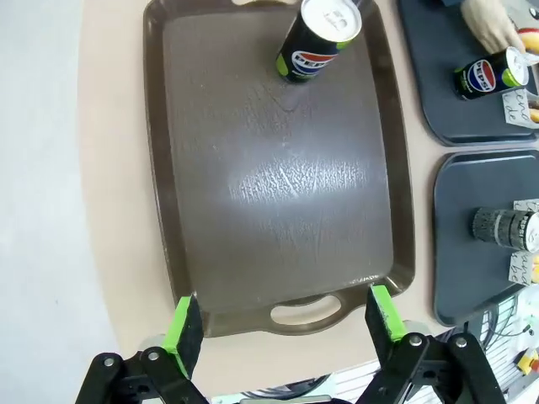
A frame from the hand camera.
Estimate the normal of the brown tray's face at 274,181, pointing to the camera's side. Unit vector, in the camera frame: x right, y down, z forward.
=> [0.17, 0.07, -0.98]
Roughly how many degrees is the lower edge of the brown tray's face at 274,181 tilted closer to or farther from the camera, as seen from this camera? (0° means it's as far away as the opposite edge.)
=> 0°
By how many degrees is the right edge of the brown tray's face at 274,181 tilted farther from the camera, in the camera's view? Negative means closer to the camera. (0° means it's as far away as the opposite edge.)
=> 10
